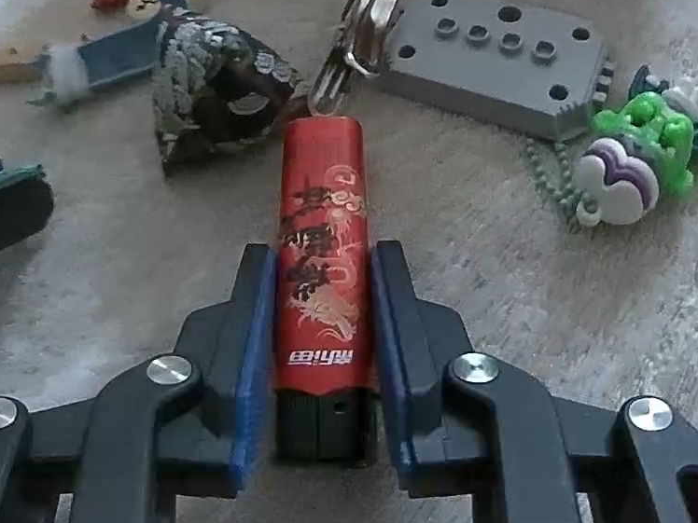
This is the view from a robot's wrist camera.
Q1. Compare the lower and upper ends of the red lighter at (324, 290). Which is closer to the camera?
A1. lower

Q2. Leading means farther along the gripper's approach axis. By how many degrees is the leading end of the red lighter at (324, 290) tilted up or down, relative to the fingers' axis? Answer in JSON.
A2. {"direction": "up", "degrees": 34}

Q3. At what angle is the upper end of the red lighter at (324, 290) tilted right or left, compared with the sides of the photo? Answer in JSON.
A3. {"direction": "none", "degrees": 0}

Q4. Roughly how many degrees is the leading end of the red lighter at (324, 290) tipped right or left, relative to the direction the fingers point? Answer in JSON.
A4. {"direction": "none", "degrees": 0}

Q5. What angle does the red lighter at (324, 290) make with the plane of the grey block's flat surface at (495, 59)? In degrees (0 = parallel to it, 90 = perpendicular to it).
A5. 1°

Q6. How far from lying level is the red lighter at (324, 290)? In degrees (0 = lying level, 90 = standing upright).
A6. 3°

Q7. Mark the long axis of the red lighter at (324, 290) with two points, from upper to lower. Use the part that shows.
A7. (325, 116) and (323, 463)

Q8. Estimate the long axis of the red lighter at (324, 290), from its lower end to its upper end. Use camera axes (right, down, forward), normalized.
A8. (-0.02, -0.90, 0.45)

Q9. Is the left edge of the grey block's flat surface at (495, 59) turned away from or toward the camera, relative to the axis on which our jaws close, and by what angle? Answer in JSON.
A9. {"direction": "away", "degrees": 14}

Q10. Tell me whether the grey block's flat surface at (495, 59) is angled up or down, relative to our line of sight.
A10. up

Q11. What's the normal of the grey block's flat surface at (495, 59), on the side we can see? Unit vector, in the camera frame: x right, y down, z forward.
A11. (-0.21, -0.42, -0.88)

